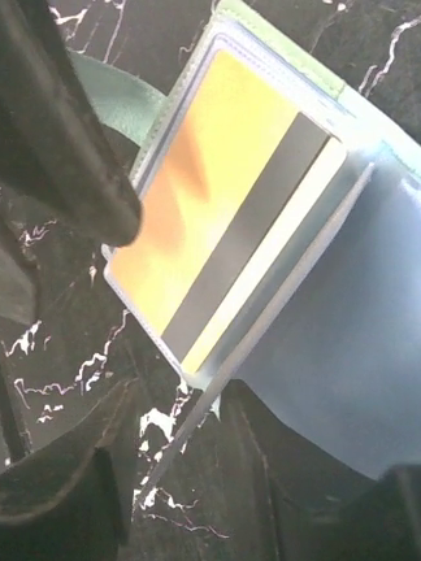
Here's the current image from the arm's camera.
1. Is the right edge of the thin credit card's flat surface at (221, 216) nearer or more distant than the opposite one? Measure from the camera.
nearer
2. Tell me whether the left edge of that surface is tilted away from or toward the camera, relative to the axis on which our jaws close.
away from the camera
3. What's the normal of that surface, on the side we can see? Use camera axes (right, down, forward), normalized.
(-0.67, 0.05, -0.74)
